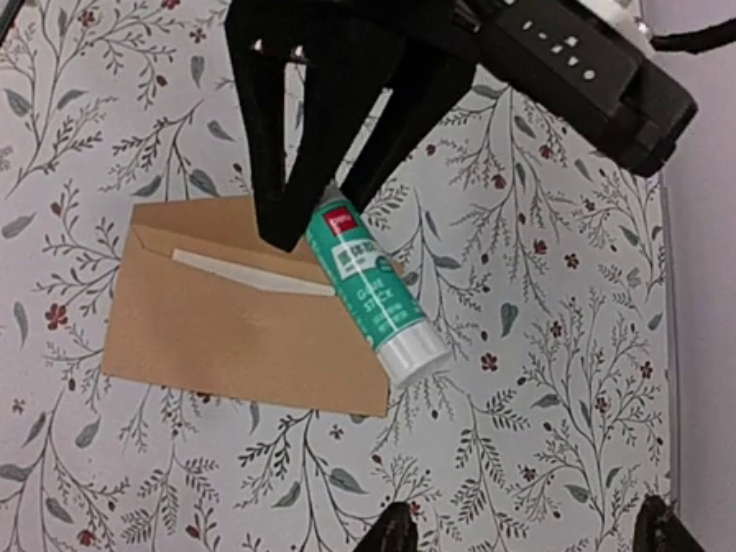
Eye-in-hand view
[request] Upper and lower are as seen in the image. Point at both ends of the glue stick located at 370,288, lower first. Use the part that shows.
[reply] 427,376 and 316,199
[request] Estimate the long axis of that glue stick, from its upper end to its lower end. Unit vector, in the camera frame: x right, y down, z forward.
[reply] [0.49, 0.78, -0.39]
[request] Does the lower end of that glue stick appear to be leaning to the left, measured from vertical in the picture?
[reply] no
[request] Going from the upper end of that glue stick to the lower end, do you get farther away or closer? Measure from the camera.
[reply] closer
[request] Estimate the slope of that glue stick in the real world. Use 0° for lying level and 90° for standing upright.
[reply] 21 degrees
